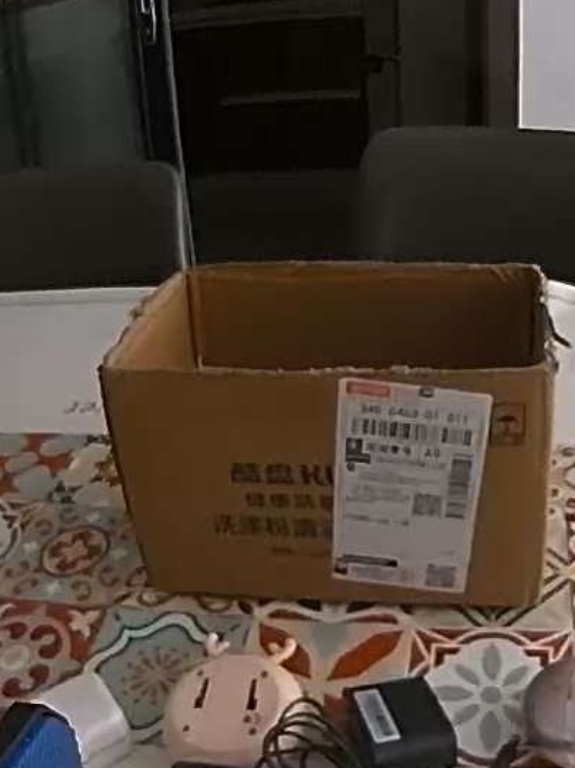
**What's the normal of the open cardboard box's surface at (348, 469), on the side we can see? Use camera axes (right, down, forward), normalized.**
[-0.20, 0.48, -0.85]

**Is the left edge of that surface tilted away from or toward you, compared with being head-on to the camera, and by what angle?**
away by 10°

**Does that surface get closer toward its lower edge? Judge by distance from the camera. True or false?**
false

